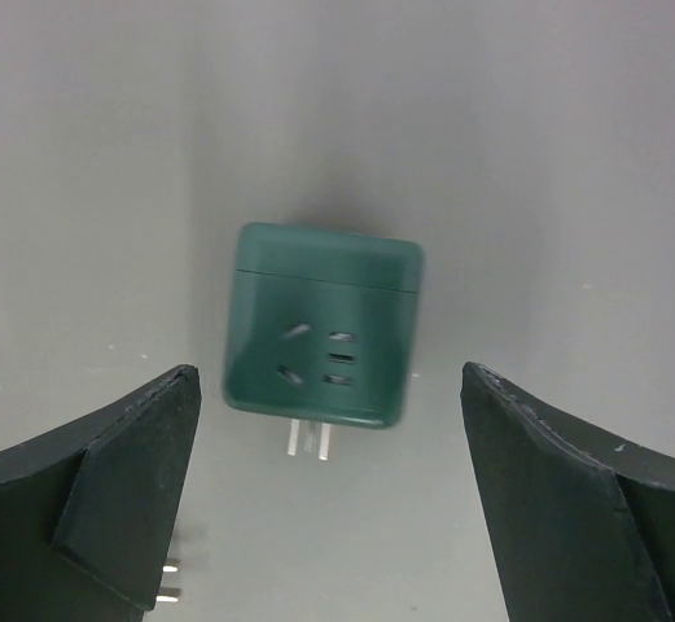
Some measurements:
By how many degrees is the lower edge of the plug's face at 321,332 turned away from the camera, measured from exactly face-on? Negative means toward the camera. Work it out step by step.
Normal (right, down, forward): (-0.03, 0.09, -1.00)
Result: 7
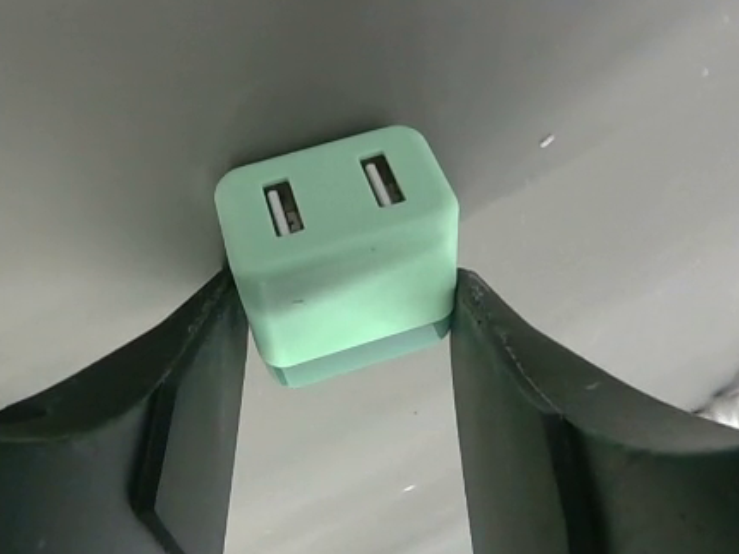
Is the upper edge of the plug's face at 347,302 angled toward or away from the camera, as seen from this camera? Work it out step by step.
Normal (right, down, forward): (0.27, 0.78, -0.57)
Result: Toward.
